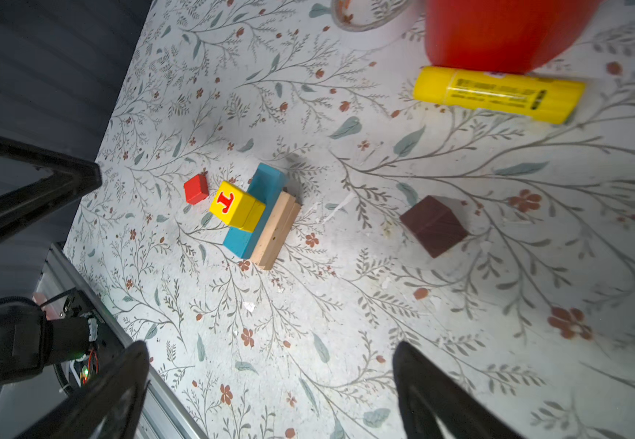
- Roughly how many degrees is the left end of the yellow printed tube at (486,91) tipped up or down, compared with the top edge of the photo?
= 7 deg up
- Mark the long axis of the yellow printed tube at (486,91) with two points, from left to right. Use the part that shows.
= (416,82) and (578,102)
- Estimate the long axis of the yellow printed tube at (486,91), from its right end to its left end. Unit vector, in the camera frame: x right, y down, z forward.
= (-0.82, -0.41, 0.40)
